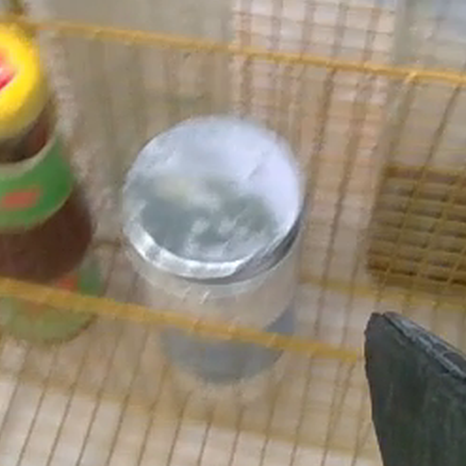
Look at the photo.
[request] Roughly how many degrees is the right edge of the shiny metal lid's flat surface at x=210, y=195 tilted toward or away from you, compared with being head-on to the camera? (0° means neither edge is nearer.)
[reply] Toward by 4°.
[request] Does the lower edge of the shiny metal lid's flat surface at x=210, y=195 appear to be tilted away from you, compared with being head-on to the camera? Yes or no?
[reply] No.
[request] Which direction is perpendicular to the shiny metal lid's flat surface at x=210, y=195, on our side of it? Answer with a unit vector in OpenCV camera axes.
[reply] (-0.03, -0.42, -0.91)
